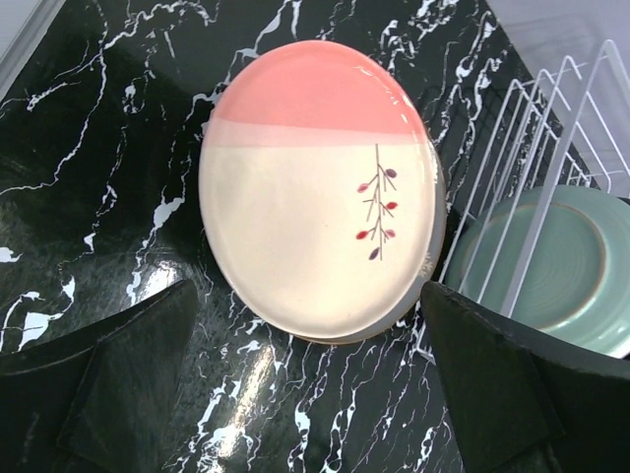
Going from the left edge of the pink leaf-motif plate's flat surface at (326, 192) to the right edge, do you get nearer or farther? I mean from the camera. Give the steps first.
Normal (right, down, forward): x=0.58, y=0.06, z=-0.81
Result: Farther

